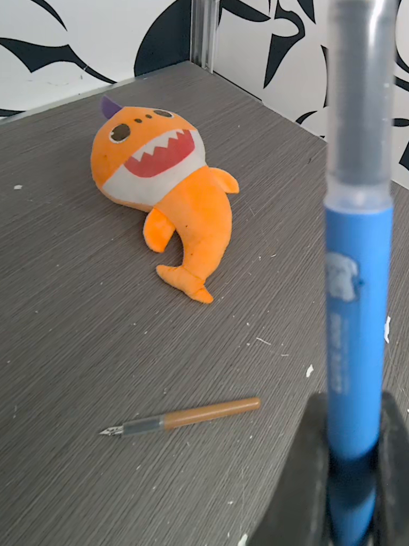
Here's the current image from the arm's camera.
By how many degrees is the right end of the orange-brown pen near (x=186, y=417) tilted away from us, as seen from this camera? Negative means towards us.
0
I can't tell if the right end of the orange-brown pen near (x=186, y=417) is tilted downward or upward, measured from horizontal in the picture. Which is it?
up
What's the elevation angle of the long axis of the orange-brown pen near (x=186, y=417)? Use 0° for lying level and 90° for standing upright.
0°
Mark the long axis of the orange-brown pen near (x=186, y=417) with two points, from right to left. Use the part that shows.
(x=260, y=402) and (x=99, y=434)
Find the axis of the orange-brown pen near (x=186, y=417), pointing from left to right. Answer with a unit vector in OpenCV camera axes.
x=1.00, y=-0.02, z=0.04
